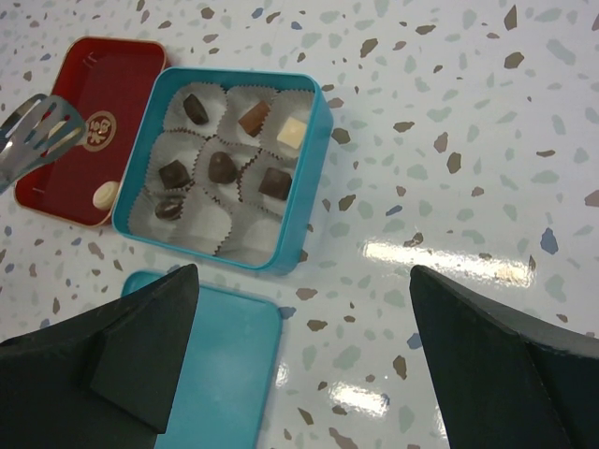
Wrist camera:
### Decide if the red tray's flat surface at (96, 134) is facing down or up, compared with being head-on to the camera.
Up

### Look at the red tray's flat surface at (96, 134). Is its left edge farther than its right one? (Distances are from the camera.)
Yes

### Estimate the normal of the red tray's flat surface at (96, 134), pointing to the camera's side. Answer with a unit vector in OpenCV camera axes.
(-0.30, -0.21, -0.93)

